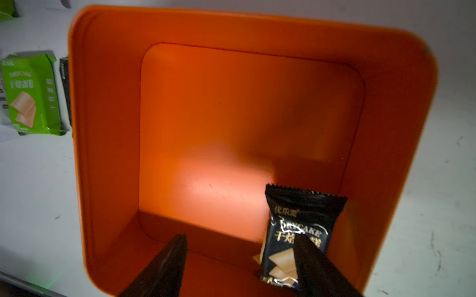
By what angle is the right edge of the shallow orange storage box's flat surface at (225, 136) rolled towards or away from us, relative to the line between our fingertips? towards us by 10°
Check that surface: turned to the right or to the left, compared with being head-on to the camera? to the left
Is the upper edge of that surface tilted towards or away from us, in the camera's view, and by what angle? towards us by 8°
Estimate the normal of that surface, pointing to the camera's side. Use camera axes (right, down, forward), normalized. [-0.18, 0.20, -0.96]
